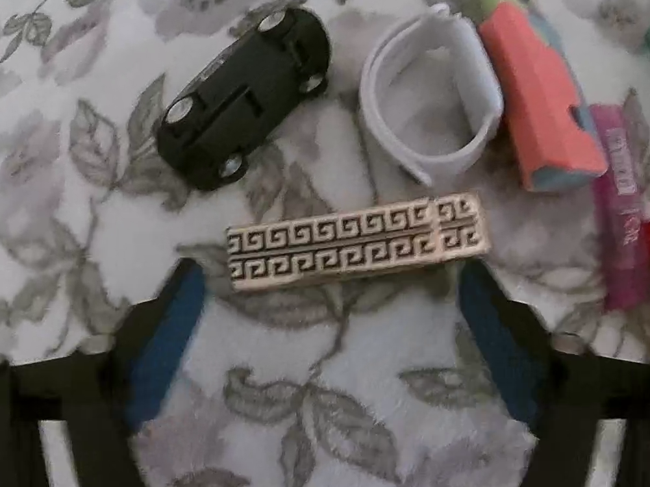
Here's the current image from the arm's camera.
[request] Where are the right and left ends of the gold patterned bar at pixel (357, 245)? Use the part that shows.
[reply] (484, 218) and (228, 265)
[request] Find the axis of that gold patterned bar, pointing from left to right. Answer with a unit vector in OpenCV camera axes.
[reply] x=0.98, y=-0.17, z=-0.11
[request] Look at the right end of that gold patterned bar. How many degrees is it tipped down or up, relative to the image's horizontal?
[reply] Up by 10 deg
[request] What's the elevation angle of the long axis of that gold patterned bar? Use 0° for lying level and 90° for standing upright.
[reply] 3 deg
